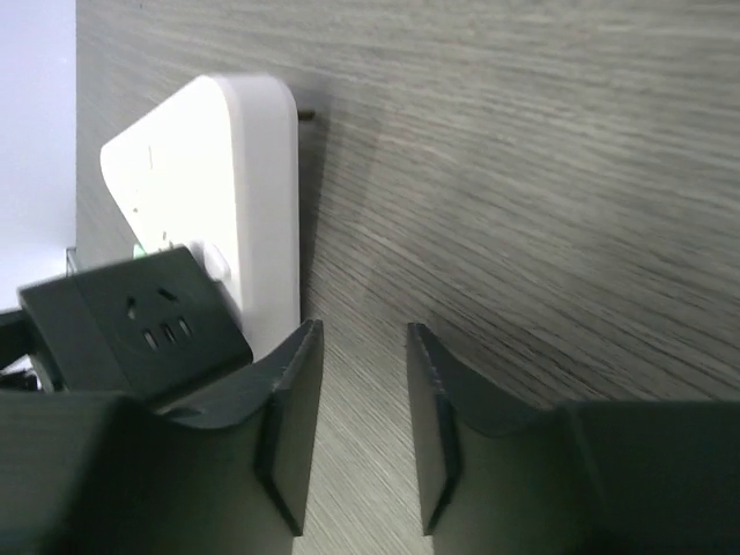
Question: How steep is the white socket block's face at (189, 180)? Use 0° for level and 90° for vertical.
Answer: 12°

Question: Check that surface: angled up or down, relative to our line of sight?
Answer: down

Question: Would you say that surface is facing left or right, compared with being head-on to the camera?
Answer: left

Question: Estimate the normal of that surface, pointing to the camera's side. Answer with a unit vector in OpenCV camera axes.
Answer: x=-0.70, y=0.27, z=-0.66

